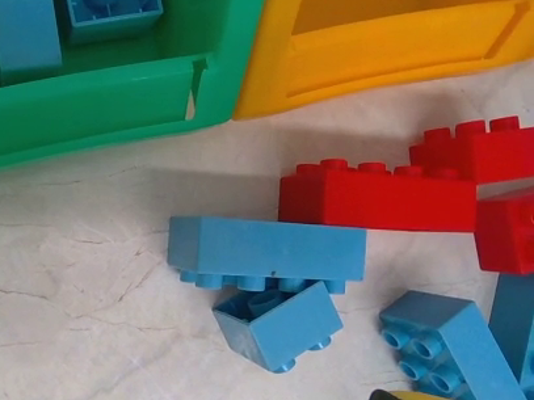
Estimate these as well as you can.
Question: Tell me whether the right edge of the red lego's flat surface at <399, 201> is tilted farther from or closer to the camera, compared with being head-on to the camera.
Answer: farther

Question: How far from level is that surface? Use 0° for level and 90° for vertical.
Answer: 1 deg

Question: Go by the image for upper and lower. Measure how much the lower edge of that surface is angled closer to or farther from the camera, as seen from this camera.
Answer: closer by 1 deg

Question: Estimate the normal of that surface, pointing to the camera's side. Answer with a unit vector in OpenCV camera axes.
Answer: [0.47, -0.02, -0.88]

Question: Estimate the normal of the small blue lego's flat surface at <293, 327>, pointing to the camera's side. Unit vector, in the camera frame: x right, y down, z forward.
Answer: [0.47, -0.04, -0.88]

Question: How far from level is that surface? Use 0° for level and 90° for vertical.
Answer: 1 deg

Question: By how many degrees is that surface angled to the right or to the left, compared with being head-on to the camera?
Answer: right by 31 deg

